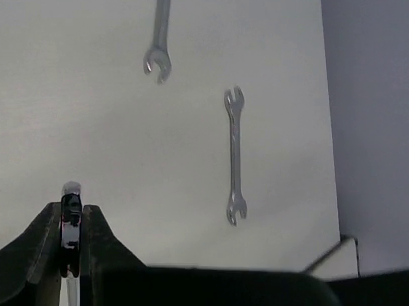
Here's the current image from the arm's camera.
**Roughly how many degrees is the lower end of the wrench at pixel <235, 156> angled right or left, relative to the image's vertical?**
right by 1 deg

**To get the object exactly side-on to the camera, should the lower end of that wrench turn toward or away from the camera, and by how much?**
turn it toward the camera by 4 deg

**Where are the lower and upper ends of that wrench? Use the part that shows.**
<237, 225> and <233, 86>

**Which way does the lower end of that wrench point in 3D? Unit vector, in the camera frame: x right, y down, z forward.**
[0.03, 1.00, 0.06]

